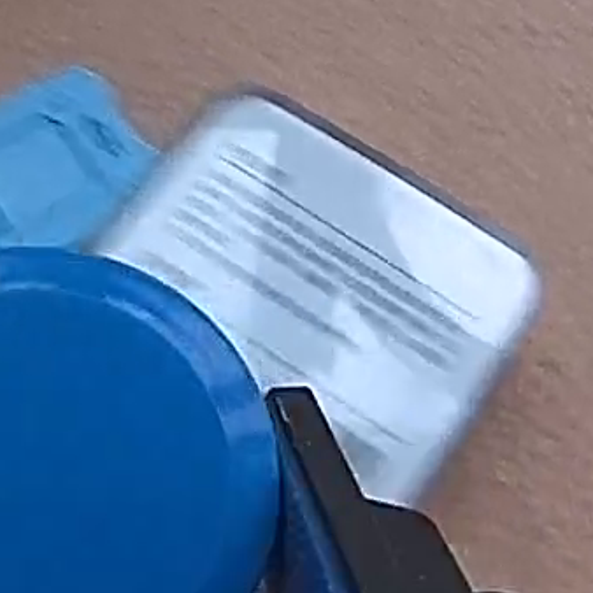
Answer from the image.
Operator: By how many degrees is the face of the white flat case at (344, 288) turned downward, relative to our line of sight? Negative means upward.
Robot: -22
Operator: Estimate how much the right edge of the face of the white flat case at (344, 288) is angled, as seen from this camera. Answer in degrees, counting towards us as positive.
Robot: -7
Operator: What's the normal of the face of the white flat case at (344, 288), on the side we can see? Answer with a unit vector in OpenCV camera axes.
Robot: (0.08, -0.36, -0.93)
